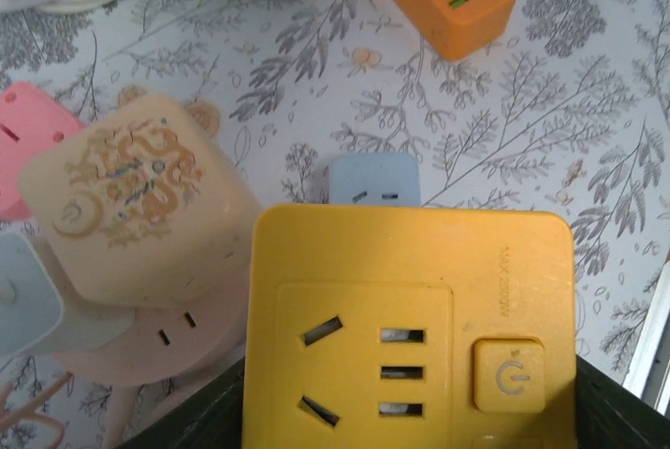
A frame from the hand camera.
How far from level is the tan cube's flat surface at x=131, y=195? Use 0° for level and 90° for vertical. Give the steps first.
Normal (right, down, forward): (-0.08, -0.22, -0.97)
Up: (-0.12, -0.23, -0.97)
Result: 2°
